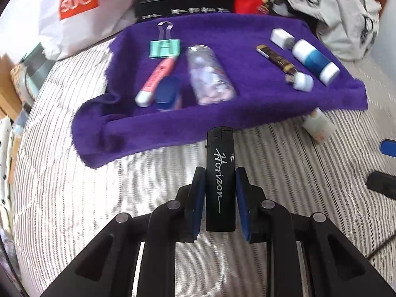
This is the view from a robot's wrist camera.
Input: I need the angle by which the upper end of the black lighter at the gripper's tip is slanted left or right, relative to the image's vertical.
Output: 0°.
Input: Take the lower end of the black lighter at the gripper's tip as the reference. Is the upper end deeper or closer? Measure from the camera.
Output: Deeper.
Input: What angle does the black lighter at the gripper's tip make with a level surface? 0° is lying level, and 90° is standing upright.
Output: 4°.
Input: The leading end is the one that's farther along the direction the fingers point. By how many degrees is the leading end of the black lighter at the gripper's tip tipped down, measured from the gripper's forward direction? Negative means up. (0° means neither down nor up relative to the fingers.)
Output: -48
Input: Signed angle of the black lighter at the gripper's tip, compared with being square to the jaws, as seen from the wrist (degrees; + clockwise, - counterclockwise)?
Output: 0
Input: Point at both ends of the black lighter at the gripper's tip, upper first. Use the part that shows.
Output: (221, 126) and (221, 231)
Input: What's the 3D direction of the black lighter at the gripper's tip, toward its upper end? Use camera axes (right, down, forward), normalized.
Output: [0.05, -0.94, 0.34]
